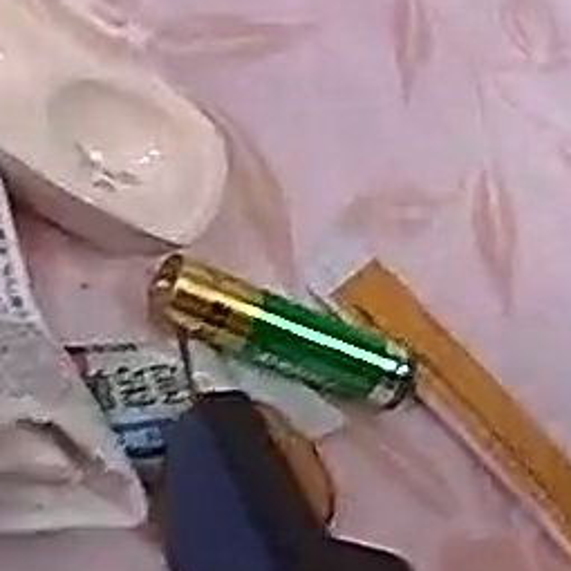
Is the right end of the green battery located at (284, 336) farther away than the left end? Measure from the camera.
Yes
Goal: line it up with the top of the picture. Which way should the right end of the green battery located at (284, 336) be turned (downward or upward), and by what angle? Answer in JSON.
{"turn": "up", "degrees": 21}
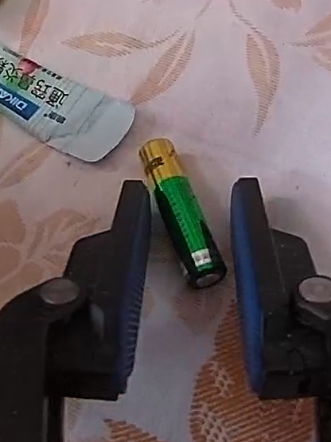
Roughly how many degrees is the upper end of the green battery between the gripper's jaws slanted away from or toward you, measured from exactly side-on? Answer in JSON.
{"direction": "away", "degrees": 28}
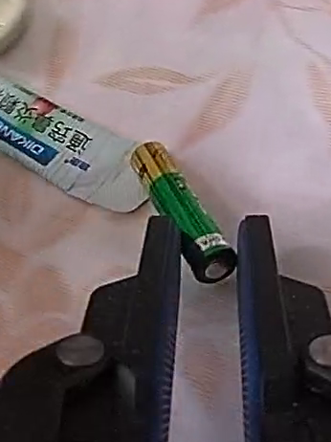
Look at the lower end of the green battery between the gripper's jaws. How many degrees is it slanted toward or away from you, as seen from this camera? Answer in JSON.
{"direction": "toward", "degrees": 35}
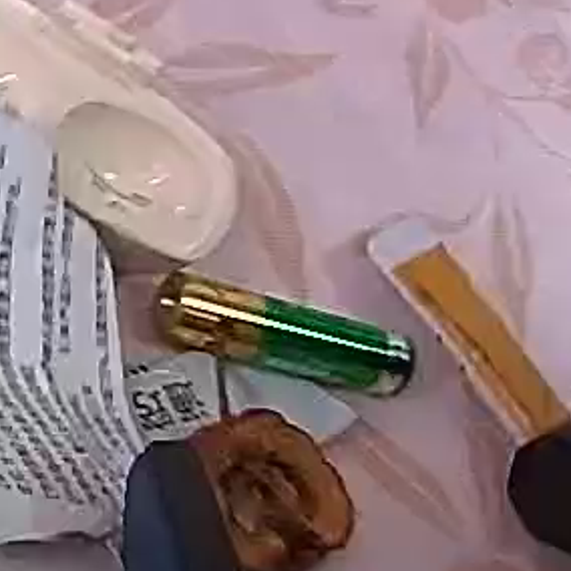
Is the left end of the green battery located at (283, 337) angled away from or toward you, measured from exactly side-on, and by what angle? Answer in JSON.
{"direction": "toward", "degrees": 25}
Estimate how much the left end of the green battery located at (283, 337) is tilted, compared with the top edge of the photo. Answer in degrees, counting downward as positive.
-15
